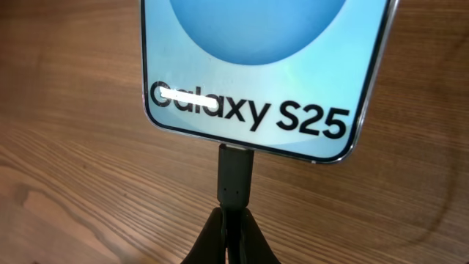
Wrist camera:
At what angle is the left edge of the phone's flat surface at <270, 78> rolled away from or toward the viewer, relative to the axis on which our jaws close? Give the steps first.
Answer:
Normal (right, down, forward): (-0.26, 0.27, -0.93)
Line between the fingertips: (1.00, 0.01, 0.00)
Result: Away from the viewer by 15 deg
